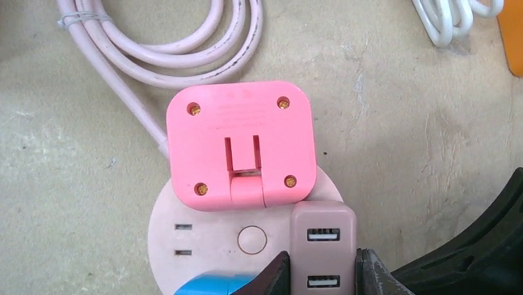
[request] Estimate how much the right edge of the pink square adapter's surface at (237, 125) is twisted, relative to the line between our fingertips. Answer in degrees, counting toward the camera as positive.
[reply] -2
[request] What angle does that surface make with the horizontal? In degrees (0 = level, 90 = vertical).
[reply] 12 degrees
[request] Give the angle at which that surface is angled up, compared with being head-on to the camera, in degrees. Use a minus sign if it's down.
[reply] 13
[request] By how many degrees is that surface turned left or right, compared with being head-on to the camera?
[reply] Left by 15 degrees
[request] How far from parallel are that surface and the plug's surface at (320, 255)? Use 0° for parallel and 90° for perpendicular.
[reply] 5 degrees
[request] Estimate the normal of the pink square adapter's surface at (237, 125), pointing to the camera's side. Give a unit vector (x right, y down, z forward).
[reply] (-0.20, -0.17, -0.97)
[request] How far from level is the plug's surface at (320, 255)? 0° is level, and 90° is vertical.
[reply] 13 degrees
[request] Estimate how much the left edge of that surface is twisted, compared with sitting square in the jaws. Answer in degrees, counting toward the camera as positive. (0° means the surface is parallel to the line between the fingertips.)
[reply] 2
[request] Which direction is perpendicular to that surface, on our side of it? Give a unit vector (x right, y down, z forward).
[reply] (-0.20, -0.08, -0.98)
